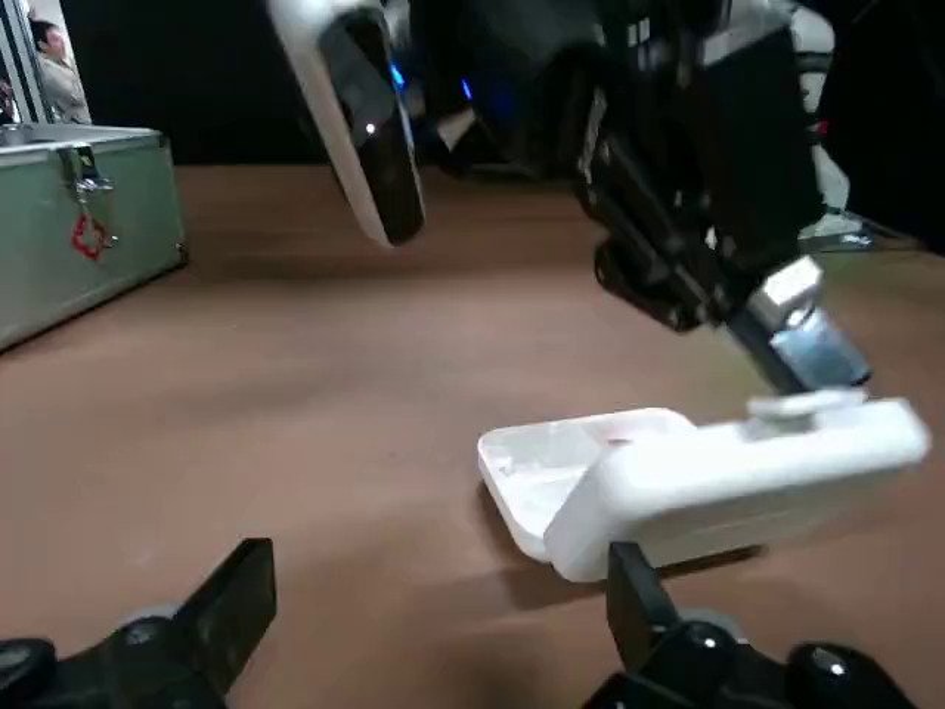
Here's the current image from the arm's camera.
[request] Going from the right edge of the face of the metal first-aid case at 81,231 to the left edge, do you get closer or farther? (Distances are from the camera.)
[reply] closer
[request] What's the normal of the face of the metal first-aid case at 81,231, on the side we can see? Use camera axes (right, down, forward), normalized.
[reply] [0.99, 0.11, -0.11]
